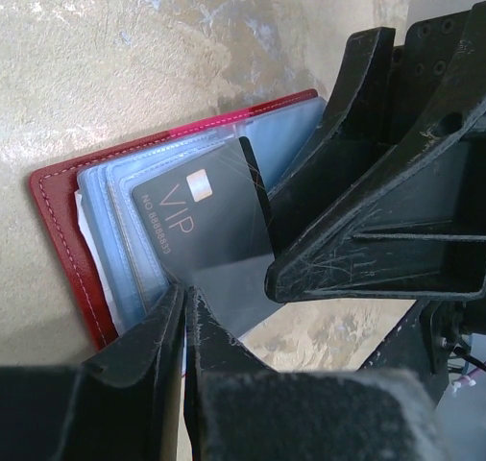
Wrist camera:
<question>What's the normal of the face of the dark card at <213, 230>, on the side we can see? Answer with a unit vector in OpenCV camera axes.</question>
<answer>x=0.54, y=0.16, z=-0.83</answer>
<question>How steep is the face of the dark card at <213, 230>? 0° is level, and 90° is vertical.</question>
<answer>15 deg.</answer>
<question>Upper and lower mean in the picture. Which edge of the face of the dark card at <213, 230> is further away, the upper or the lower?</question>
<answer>Lower.</answer>
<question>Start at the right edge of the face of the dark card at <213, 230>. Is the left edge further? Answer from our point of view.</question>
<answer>Nope.</answer>
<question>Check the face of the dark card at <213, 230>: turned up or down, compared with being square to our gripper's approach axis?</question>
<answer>Up.</answer>
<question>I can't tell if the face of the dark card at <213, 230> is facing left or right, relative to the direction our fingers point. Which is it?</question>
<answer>Right.</answer>
